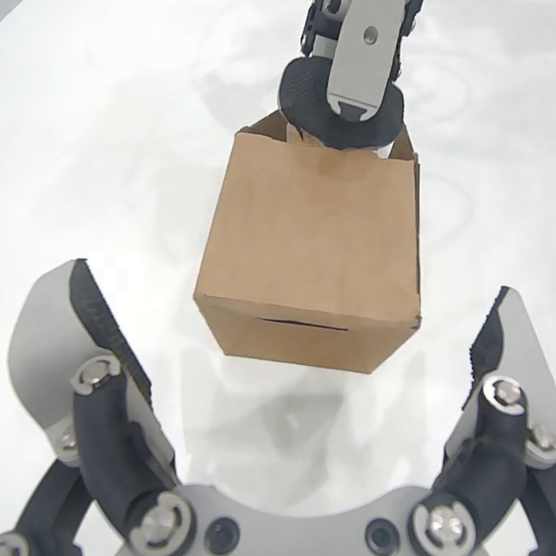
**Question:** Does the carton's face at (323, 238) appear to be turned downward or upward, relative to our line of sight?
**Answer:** up

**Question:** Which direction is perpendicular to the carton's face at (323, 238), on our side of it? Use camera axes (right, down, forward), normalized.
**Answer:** x=-0.02, y=-0.43, z=-0.90

